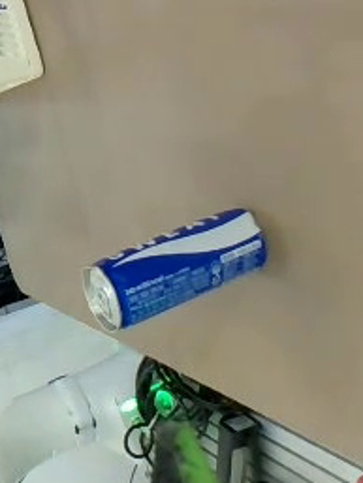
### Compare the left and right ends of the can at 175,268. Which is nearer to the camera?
left

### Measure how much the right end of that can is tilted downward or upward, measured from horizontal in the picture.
up by 24 deg

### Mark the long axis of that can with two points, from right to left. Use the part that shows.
260,229 and 90,306

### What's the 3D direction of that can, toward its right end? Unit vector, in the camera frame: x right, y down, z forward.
[0.81, -0.35, 0.47]

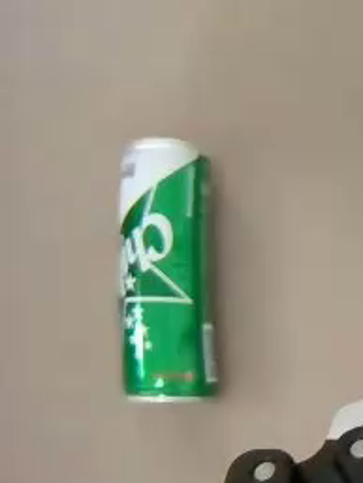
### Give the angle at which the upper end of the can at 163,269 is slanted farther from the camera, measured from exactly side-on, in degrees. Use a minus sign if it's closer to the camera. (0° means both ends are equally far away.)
8

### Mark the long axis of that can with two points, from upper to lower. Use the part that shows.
167,138 and 169,401

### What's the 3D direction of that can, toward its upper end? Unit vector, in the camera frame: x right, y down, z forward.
[0.03, -0.99, 0.17]

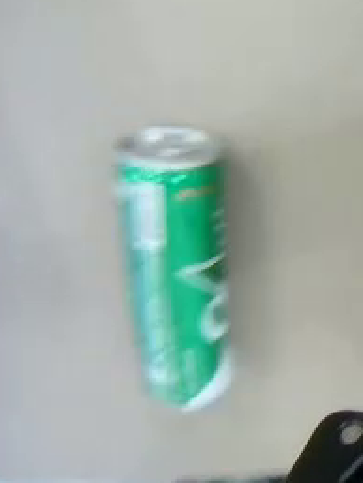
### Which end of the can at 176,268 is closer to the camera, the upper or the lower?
upper

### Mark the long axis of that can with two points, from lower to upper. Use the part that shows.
200,409 and 164,126

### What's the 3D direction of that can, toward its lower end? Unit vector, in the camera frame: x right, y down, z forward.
[0.08, 0.89, 0.44]

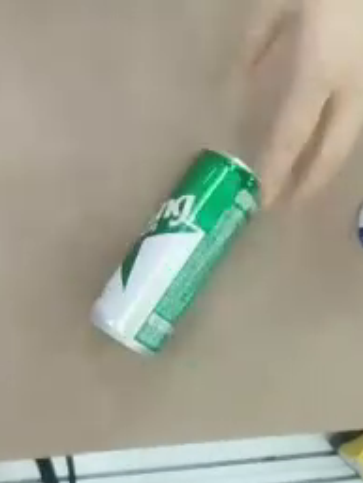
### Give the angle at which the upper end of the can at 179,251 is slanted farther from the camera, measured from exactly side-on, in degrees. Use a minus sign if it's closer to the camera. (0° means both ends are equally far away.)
1

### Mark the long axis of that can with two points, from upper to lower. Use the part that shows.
241,162 and 119,342

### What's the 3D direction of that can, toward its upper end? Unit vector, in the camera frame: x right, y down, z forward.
[0.56, -0.83, 0.03]

